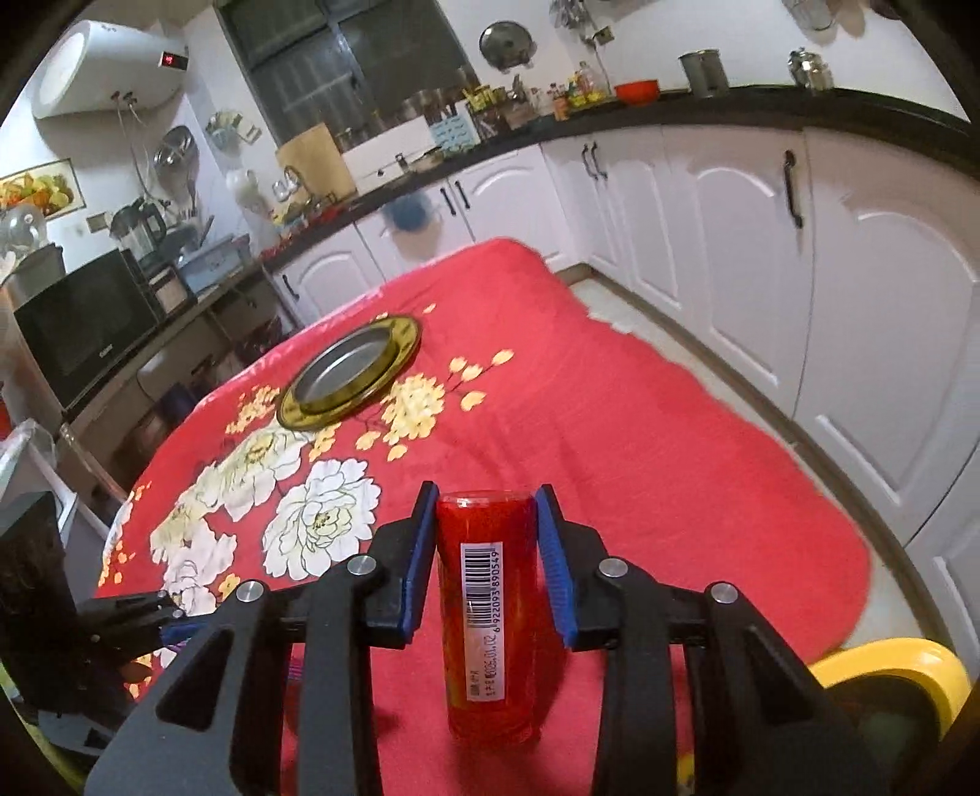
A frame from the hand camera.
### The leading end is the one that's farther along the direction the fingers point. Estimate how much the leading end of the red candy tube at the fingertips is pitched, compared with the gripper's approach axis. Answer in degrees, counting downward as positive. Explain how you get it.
Ends: upper x=484, y=491; lower x=490, y=745
Axis, lower to upper (right, down, forward): (-0.02, -0.99, 0.16)
Fingers: (-0.01, -0.25, 0.97)
Result: -66

